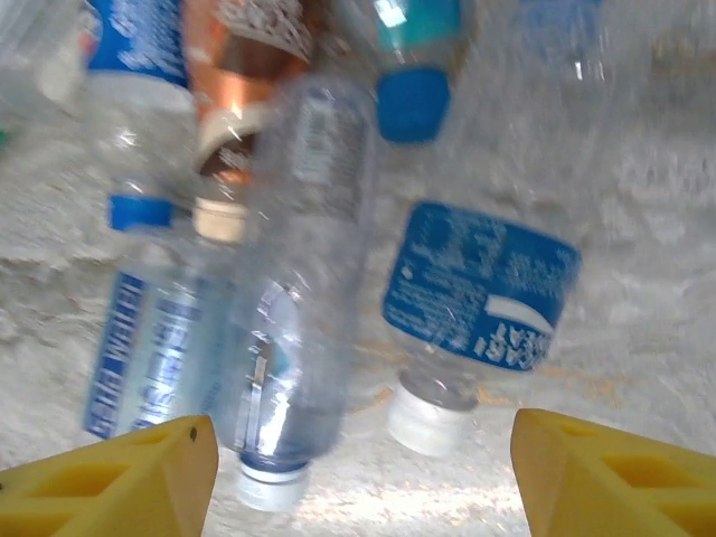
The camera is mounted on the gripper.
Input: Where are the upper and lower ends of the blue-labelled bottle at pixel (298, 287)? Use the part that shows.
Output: (326, 75) and (269, 511)
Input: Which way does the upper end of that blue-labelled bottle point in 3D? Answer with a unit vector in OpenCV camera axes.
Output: (0.14, -0.99, -0.07)
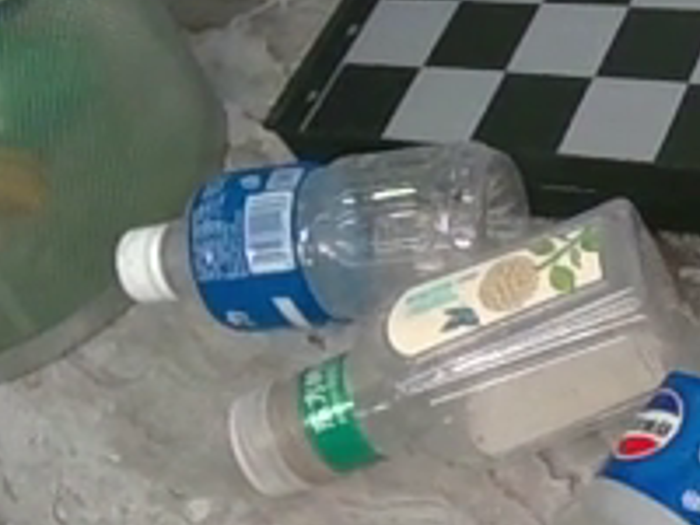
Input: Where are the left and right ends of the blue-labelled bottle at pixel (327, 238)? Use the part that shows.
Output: (121, 284) and (525, 194)
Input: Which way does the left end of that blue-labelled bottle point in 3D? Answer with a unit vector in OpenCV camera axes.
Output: (-0.88, 0.20, 0.42)
